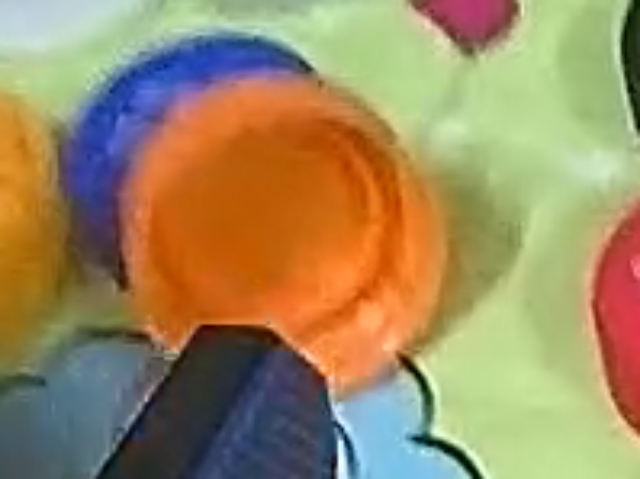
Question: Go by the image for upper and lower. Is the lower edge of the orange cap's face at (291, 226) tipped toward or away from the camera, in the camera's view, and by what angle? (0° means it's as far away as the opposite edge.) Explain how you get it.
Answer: Normal (right, down, forward): (0.10, 0.08, -0.99)
Result: 4 deg away from the camera

